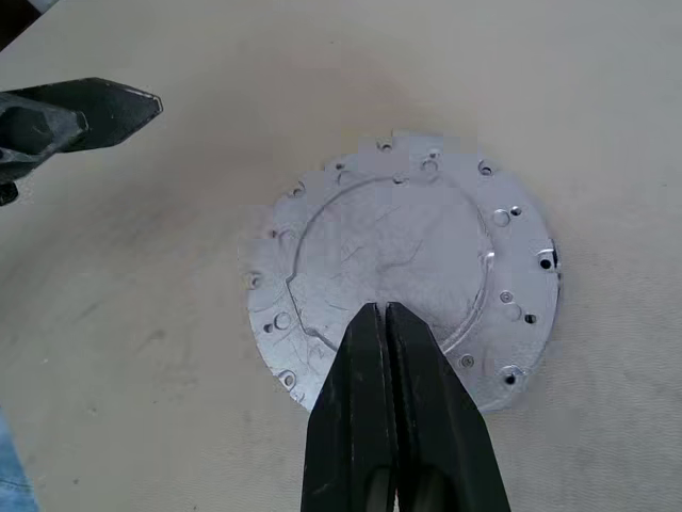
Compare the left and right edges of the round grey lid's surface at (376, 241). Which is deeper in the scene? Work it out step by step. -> Normal (right, down, forward): x=-0.27, y=-0.40, z=-0.88
Result: the left edge
